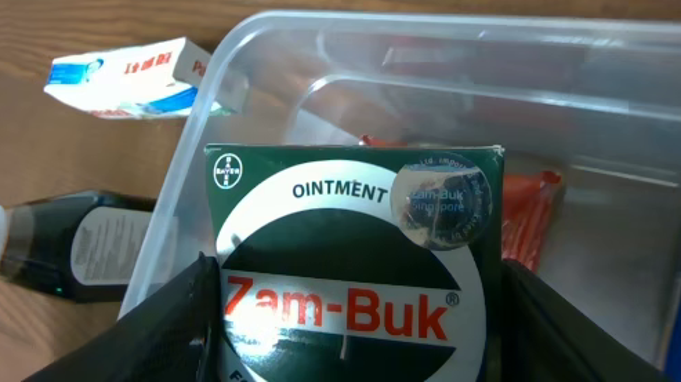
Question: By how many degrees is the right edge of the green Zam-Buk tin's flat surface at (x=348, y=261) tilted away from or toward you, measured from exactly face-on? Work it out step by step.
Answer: Normal (right, down, forward): x=-0.24, y=0.04, z=-0.97
Result: Toward by 13 degrees

